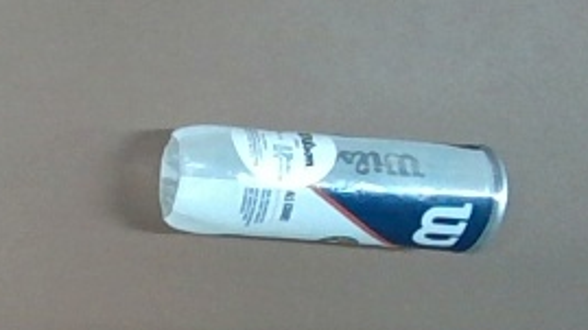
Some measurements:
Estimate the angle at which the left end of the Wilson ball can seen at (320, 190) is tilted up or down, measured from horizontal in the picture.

up by 6°

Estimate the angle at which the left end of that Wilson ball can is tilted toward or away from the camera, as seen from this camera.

toward the camera by 22°

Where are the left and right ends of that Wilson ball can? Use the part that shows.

(160, 174) and (505, 210)

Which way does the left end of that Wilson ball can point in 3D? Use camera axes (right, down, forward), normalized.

[-0.93, -0.12, -0.34]

